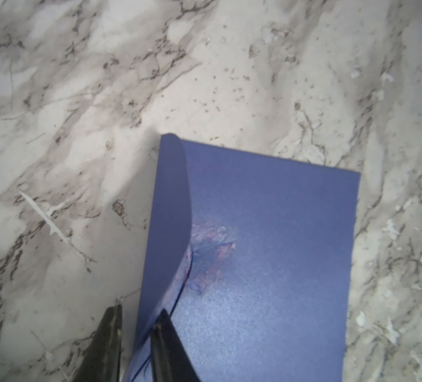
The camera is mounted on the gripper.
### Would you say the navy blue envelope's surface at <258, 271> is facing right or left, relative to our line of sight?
right

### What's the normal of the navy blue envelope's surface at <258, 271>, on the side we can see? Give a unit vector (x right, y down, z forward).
(0.47, -0.09, -0.88)

